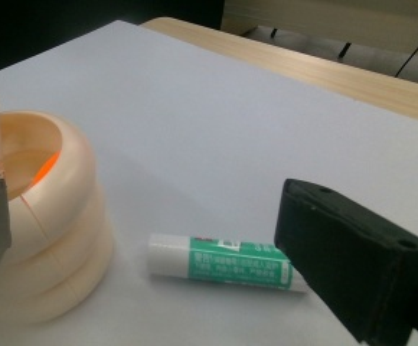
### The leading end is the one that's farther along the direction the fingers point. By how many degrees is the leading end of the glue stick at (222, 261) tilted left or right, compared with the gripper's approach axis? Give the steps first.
Ends: left (148, 252); right (309, 272)
Axis, right to left (right, down, forward): (-1.00, -0.06, -0.02)
Fingers: (-0.28, -0.31, 0.91)
Result: 74 deg left.

